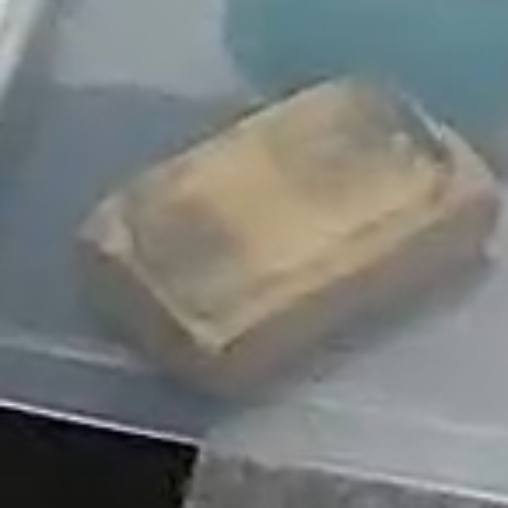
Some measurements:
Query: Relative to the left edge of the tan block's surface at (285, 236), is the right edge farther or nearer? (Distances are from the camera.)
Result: Nearer.
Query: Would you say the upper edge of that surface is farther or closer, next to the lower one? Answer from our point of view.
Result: Closer.
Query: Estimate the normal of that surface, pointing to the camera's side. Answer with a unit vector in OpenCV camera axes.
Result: (-0.21, 0.72, -0.66)
